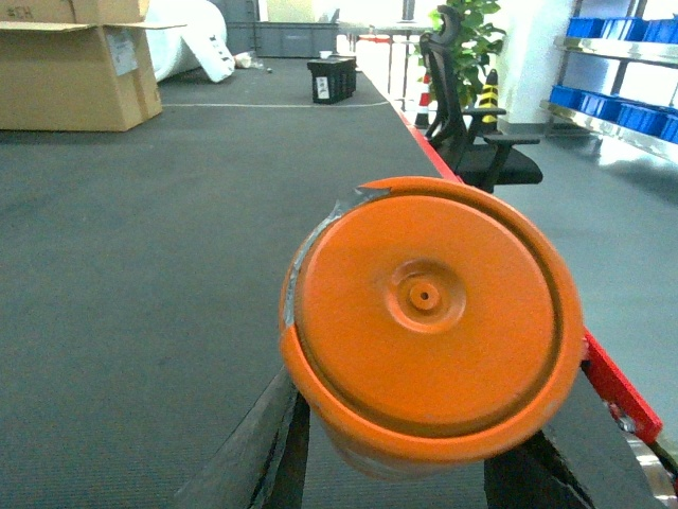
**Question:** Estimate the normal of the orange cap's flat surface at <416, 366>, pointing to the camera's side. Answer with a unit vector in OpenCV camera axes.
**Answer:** x=-0.06, y=-0.20, z=-0.98

